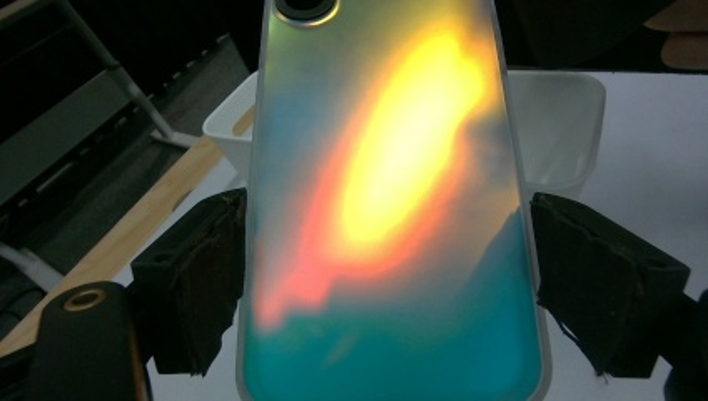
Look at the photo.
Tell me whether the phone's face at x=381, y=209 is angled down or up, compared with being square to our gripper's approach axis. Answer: Up.
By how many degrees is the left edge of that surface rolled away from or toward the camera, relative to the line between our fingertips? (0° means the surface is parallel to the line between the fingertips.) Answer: Toward by 3 degrees.
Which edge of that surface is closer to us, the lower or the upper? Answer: Lower.
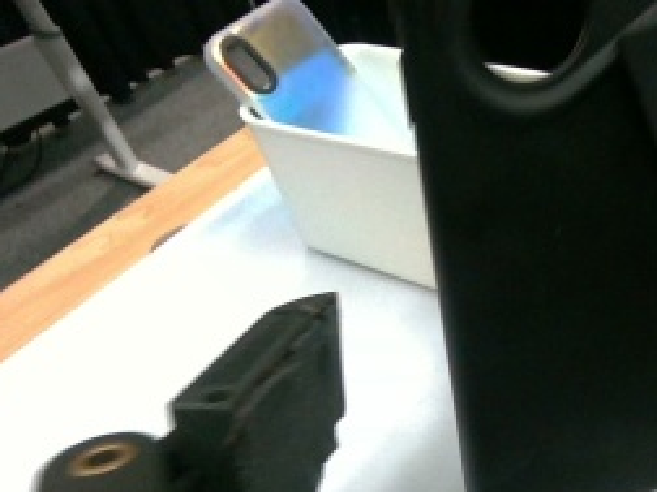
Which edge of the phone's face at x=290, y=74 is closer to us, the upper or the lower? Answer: Lower.
